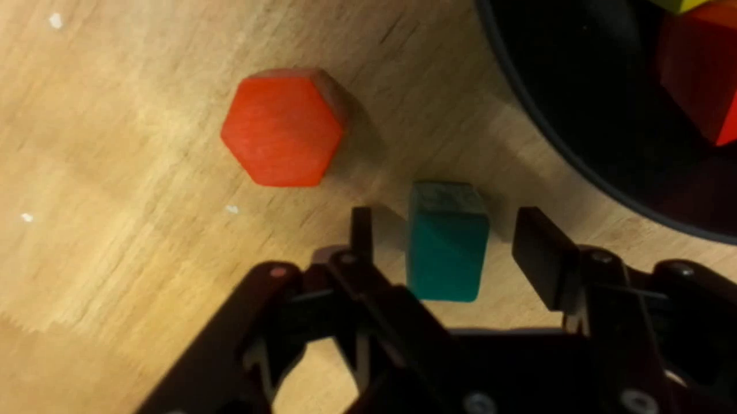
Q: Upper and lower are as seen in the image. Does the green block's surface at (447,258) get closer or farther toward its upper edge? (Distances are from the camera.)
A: Closer.
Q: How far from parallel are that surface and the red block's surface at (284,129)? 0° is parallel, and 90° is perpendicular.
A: 4°.
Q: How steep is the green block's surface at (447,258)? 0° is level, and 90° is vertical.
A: 1°.
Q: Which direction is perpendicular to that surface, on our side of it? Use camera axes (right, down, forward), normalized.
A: (-0.03, 0.35, -0.94)
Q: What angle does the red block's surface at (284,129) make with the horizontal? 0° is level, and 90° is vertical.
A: 4°.
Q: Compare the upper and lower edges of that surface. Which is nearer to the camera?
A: Upper.
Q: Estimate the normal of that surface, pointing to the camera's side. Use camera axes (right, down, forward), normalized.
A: (-0.02, 0.42, -0.91)
